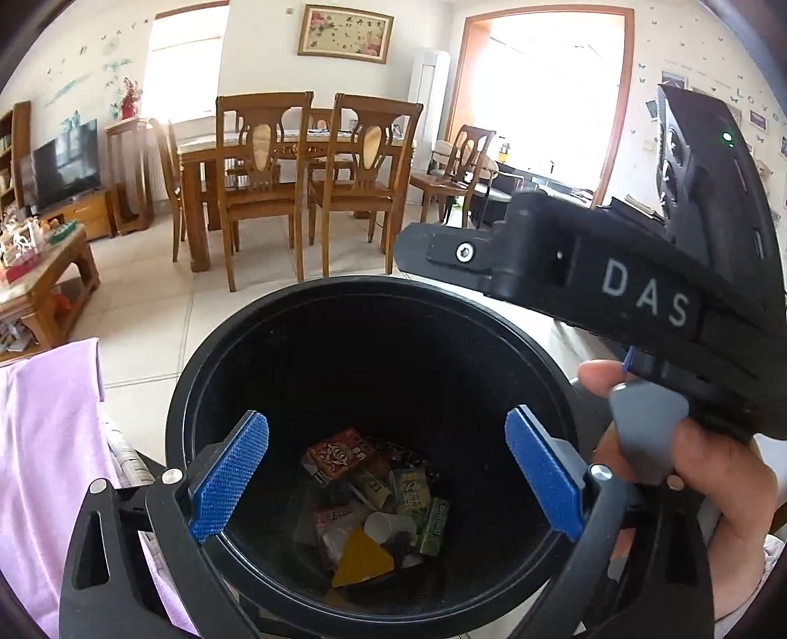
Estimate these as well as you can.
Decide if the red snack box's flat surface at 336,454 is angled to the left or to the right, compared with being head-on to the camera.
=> Right
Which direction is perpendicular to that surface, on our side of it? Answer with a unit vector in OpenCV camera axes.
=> [0.38, -0.53, -0.76]
